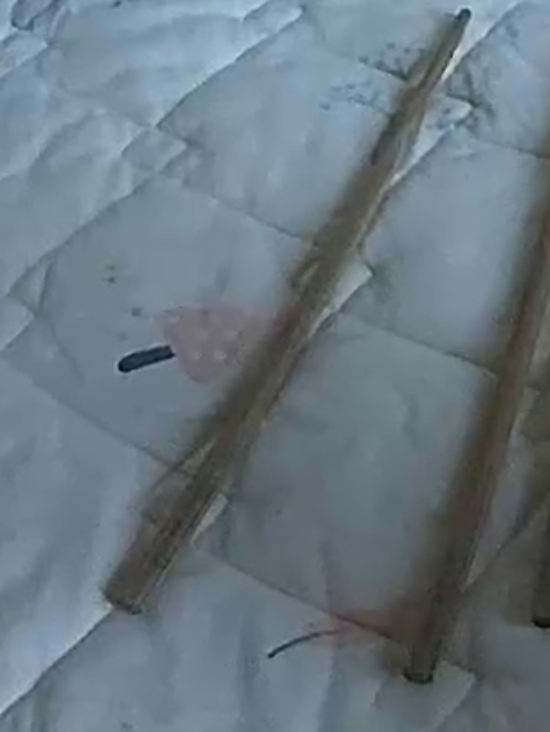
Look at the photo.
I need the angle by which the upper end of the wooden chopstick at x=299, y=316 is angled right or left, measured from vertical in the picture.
29° right.

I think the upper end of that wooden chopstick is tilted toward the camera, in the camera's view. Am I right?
No.

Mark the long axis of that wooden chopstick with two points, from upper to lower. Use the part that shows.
x=462, y=10 and x=124, y=610

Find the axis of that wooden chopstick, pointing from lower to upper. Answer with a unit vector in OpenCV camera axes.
x=0.41, y=-0.76, z=0.50

